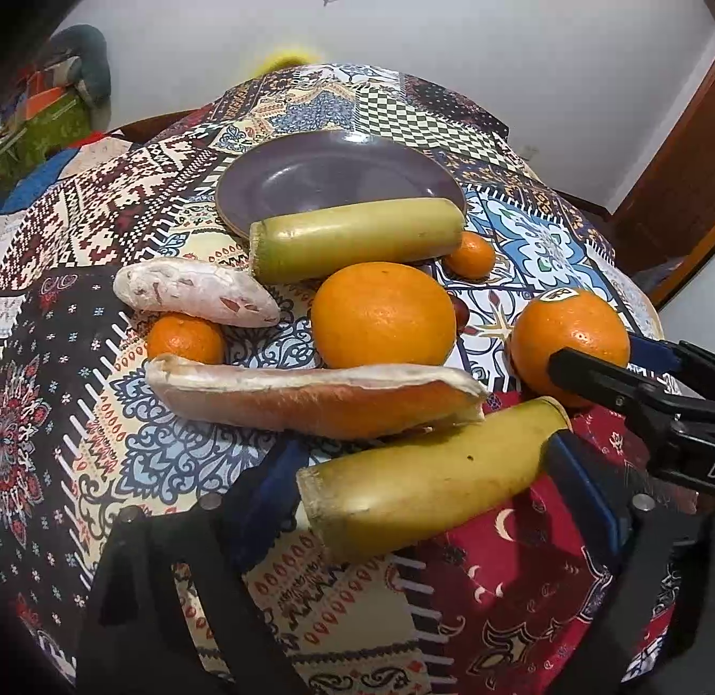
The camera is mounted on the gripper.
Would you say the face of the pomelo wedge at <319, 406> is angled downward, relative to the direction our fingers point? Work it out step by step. Normal (right, down, forward): x=-0.05, y=0.67, z=-0.74
Fingers: x=0.20, y=-0.27, z=0.94
Result: yep
